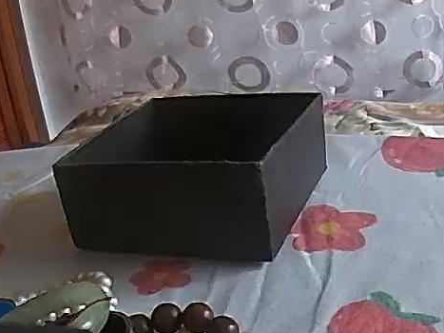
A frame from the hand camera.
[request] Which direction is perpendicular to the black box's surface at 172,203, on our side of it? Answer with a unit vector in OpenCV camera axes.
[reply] [-0.36, 0.40, -0.84]
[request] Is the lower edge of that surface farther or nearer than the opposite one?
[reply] Farther.
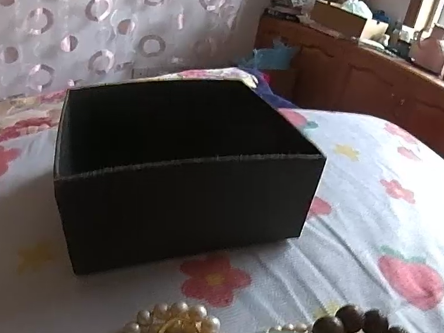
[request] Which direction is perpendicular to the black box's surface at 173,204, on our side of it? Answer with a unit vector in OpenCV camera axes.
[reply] [0.31, 0.51, -0.80]
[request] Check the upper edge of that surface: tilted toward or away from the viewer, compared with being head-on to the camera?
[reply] Toward the viewer.
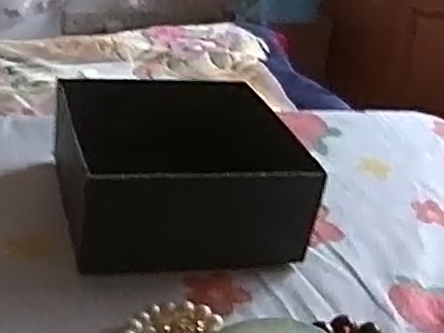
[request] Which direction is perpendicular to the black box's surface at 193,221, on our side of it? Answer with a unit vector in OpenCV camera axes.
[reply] [0.31, 0.49, -0.82]
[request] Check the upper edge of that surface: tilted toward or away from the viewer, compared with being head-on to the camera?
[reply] Toward the viewer.
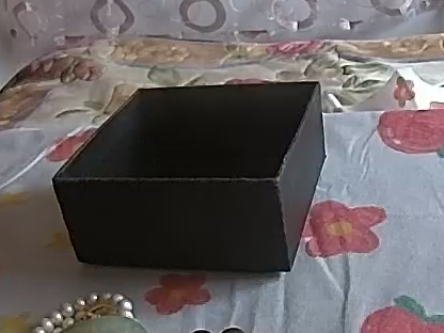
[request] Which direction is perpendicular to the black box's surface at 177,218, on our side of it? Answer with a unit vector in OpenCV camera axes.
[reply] [-0.27, 0.47, -0.84]
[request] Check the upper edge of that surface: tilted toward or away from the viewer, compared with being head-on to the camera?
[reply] Toward the viewer.
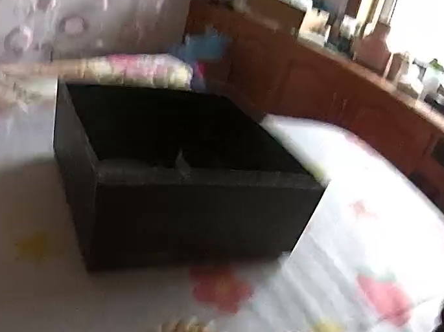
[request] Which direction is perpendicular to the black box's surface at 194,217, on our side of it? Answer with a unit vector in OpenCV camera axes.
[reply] [0.43, 0.54, -0.72]
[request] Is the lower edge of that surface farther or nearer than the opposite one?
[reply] Farther.
